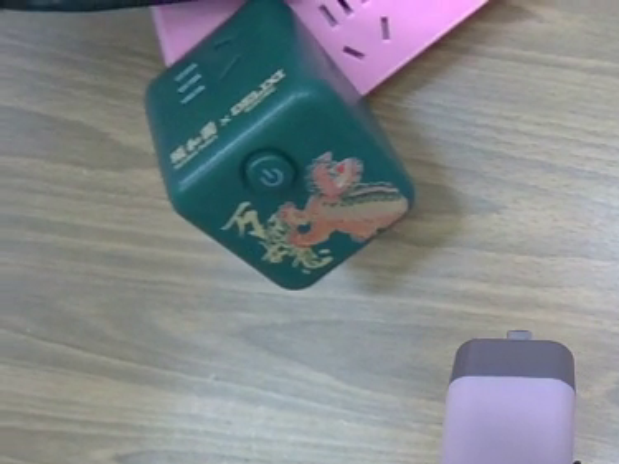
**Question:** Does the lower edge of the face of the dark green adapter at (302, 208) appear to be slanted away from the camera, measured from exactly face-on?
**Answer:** yep

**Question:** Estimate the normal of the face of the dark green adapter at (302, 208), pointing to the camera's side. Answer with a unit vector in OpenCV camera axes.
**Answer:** [0.16, 0.59, -0.79]

